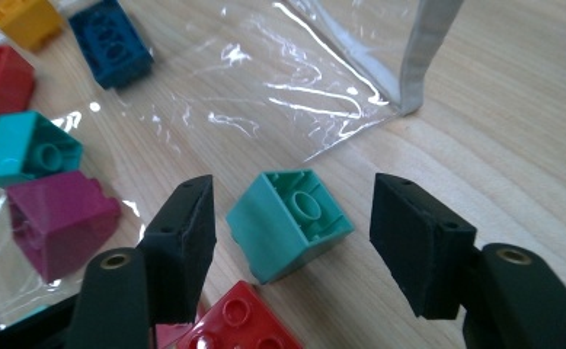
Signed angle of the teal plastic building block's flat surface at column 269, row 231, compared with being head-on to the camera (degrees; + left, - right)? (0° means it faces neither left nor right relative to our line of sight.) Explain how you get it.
Normal (right, down, forward): (-0.62, 0.05, -0.78)
Result: 41

